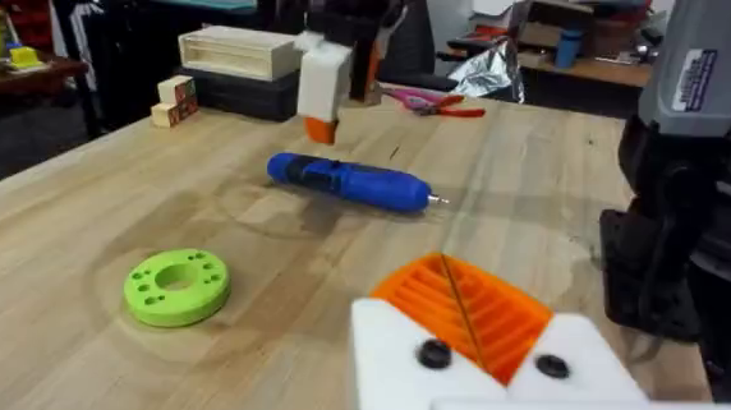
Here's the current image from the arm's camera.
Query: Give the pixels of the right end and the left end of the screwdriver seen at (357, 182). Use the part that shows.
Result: (447, 204) and (268, 161)
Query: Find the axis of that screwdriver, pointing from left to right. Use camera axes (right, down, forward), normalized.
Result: [0.92, 0.23, -0.31]
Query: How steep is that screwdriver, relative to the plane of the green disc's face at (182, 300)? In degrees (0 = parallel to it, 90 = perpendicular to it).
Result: 1°
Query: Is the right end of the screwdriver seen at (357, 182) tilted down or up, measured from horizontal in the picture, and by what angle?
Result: Down by 13°
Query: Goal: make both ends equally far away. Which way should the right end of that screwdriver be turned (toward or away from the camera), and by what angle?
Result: Turn it away from the camera by 21°
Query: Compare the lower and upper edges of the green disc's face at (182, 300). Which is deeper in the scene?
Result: Upper
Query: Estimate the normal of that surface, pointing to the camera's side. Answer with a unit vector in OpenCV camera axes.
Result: [0.07, -0.85, -0.52]
